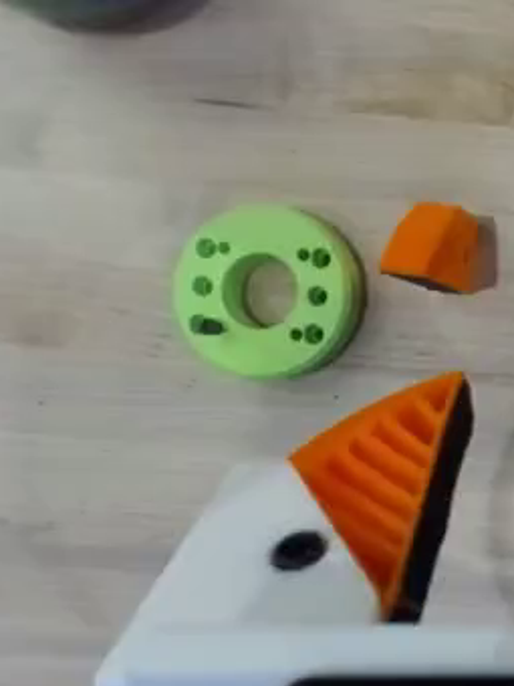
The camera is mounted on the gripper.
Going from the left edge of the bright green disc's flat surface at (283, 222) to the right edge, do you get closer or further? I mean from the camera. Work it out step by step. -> Normal (right, down, forward): (-0.46, -0.01, -0.89)
Result: closer
